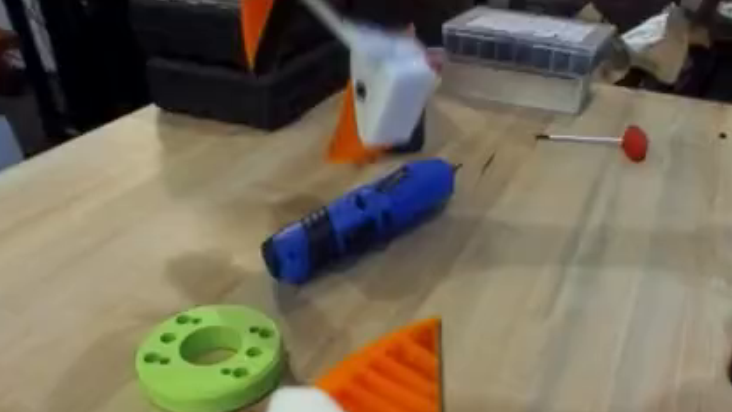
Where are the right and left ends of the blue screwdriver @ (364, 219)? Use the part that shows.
(459, 169) and (268, 270)

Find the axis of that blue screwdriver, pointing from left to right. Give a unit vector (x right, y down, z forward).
x=0.72, y=-0.37, z=0.59

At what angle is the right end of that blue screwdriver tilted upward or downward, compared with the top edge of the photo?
upward by 28°

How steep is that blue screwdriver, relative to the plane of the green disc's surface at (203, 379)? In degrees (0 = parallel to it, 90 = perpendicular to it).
1°

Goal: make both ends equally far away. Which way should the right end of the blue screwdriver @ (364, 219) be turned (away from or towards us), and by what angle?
turn it towards us by 37°

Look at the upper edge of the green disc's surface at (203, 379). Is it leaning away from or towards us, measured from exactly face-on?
away from us

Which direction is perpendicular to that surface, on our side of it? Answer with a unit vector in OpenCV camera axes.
x=-0.03, y=-0.88, z=-0.48

